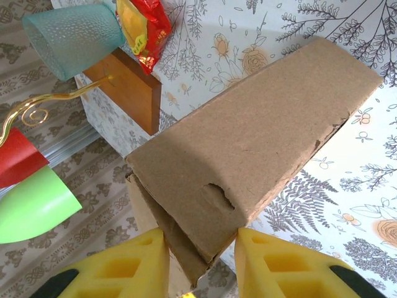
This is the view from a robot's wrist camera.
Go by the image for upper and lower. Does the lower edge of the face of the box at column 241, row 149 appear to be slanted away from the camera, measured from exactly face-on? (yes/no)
no
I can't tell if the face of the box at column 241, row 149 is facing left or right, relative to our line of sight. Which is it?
right
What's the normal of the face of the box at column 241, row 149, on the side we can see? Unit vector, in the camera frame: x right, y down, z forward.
x=0.14, y=-0.51, z=-0.85
